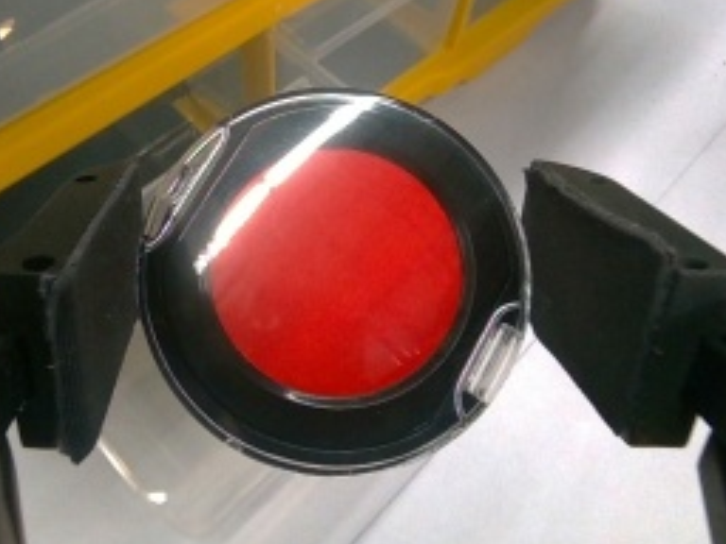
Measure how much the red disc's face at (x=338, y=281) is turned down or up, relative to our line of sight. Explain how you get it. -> Normal (right, down, forward): x=0.13, y=-0.15, z=-0.98
Result: up by 7°
